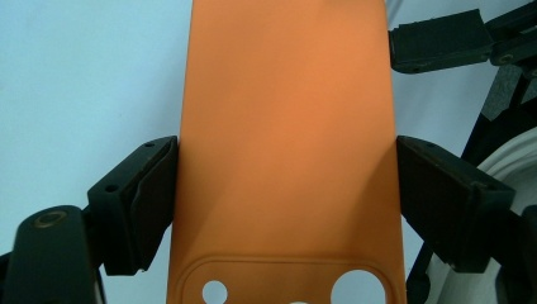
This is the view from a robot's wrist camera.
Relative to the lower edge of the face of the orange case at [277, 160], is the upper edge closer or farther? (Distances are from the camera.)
Farther
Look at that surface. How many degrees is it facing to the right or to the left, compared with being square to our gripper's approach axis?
0 degrees
